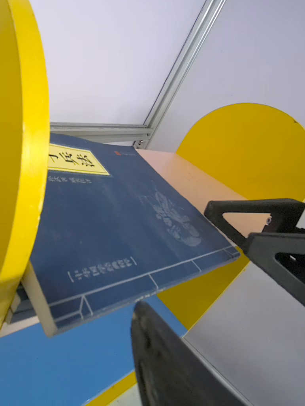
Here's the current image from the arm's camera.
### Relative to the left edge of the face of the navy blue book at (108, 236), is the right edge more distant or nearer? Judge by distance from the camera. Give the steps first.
Normal (right, down, forward): x=0.57, y=-0.74, z=-0.37
Result: More distant

